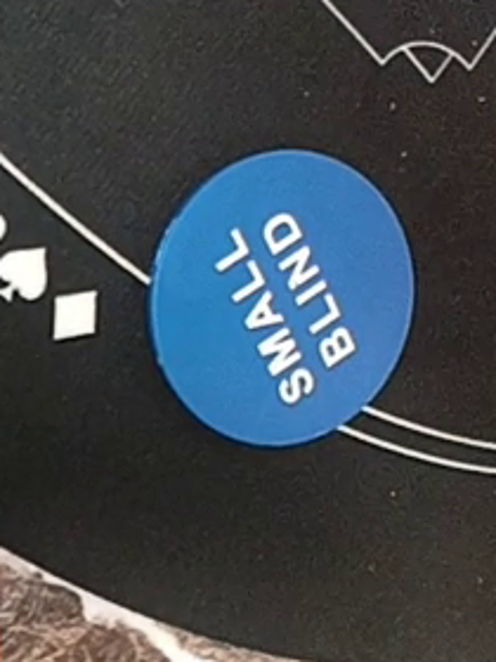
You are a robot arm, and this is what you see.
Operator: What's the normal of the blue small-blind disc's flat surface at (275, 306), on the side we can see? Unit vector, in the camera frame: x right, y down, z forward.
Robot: (0.36, 0.18, -0.92)
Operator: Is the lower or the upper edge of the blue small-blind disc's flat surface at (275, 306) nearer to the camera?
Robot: the upper edge
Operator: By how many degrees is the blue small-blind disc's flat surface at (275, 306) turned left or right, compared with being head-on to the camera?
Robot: right by 23 degrees
